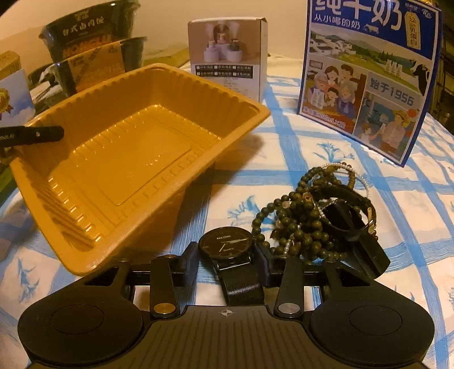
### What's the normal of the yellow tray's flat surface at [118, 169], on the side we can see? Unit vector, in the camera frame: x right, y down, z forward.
(0.22, -0.64, -0.73)

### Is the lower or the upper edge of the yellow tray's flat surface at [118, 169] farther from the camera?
Upper.

